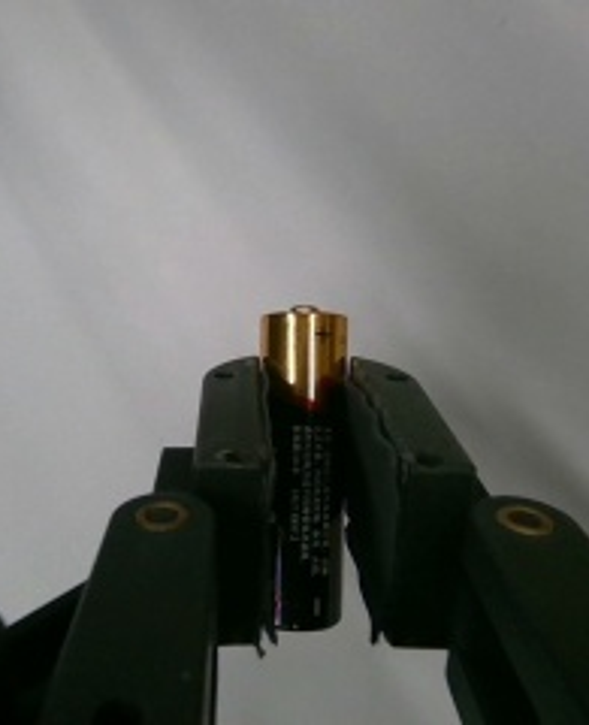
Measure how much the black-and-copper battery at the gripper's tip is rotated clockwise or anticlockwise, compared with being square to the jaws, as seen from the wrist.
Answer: Anticlockwise by 1 degree.
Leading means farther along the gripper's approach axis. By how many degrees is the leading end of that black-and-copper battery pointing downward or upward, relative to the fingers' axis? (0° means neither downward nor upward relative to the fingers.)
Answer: Upward by 63 degrees.
